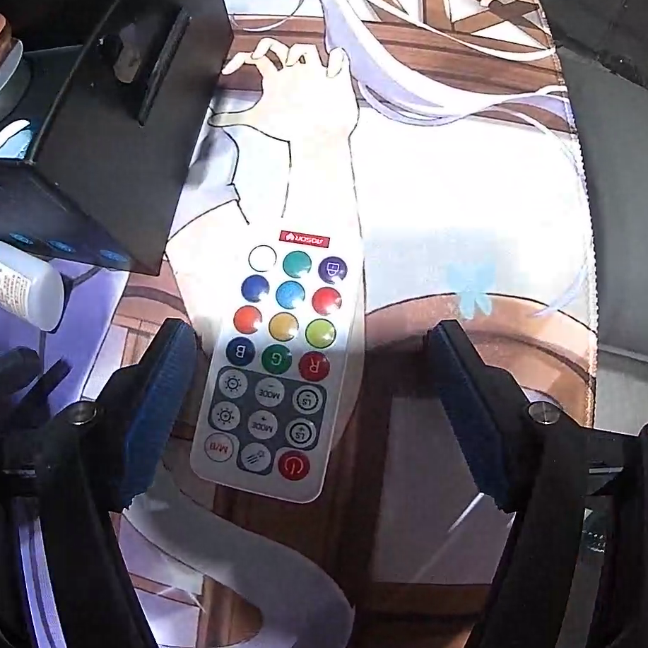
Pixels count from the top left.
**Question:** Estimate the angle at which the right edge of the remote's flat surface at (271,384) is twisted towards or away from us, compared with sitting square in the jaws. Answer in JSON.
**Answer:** {"direction": "towards", "degrees": 5}

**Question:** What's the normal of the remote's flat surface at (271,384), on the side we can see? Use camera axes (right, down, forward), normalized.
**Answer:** (-0.05, -0.12, -0.99)

